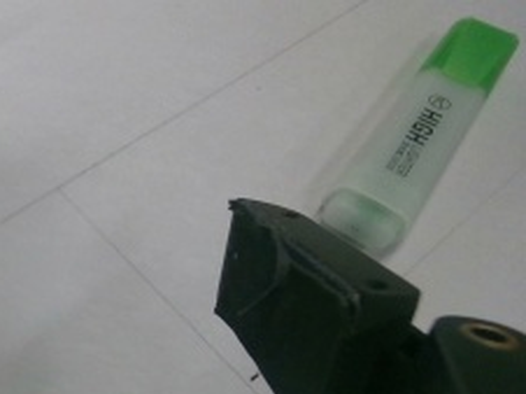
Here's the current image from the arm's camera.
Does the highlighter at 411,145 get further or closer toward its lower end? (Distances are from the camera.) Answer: closer
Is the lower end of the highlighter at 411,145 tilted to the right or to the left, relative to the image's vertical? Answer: left
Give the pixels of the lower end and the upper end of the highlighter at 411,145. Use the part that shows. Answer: 346,243 and 495,23
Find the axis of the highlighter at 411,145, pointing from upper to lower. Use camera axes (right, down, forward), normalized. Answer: (-0.43, 0.61, -0.67)
